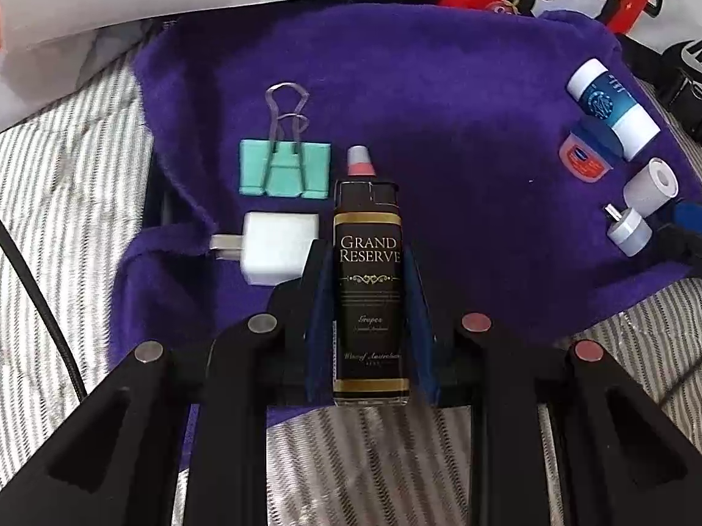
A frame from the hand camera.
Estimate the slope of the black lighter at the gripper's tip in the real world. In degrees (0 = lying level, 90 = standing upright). 4°
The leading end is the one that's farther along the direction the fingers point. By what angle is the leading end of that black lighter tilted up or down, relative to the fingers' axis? up by 44°
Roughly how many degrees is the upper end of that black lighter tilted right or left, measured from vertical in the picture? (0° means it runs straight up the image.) 0°
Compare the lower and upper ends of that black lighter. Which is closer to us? lower
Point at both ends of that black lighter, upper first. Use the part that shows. (368, 176) and (369, 404)
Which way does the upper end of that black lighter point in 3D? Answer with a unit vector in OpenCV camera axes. (0.01, -0.97, 0.24)
